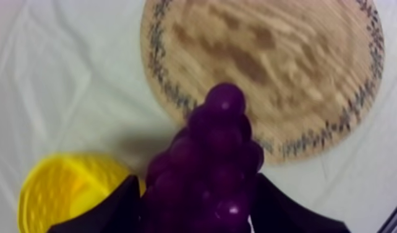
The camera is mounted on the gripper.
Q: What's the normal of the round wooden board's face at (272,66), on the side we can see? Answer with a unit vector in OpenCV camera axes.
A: (-0.16, 0.11, -0.98)
